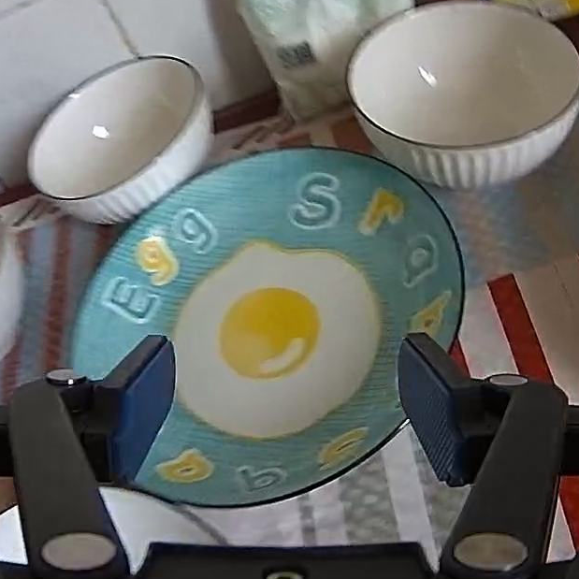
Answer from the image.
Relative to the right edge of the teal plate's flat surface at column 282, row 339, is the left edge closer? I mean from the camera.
nope

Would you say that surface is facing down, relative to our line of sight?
nope

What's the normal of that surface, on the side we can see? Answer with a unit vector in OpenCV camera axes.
x=-0.33, y=-0.51, z=-0.79

